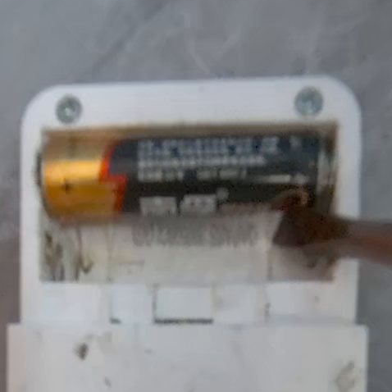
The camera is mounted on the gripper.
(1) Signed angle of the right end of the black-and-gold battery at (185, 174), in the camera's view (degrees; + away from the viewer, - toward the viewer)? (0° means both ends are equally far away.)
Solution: -3
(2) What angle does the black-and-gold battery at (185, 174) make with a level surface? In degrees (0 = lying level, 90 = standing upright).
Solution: 11 degrees.
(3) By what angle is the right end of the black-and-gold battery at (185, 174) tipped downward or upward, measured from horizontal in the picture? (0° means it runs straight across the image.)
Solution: Up by 2 degrees.
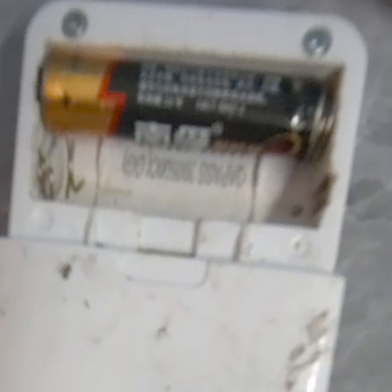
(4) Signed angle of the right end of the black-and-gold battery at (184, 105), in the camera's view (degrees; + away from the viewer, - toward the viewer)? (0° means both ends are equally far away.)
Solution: -3
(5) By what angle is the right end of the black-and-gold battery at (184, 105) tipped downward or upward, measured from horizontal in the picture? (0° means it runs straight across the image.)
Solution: Down by 7 degrees.
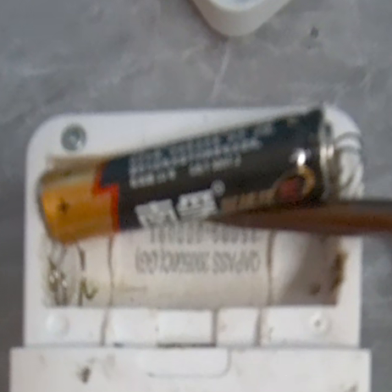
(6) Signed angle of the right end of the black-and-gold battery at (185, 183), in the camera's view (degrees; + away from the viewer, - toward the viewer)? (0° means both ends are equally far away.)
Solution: -7
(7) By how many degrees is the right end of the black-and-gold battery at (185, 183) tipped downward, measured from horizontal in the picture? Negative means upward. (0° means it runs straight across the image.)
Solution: -12
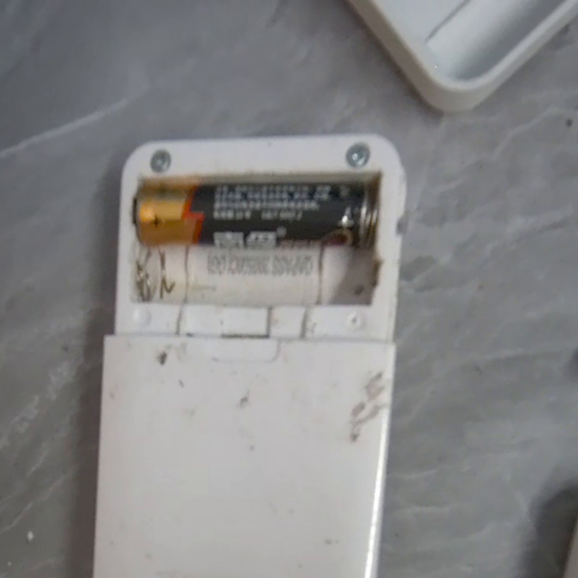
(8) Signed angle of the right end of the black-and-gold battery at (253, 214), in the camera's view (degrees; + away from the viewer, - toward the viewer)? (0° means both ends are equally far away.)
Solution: -6
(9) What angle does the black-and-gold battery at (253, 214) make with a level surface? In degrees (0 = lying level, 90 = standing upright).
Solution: 1 degree.
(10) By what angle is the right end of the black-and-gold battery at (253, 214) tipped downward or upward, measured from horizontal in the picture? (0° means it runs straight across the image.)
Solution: 0 degrees.
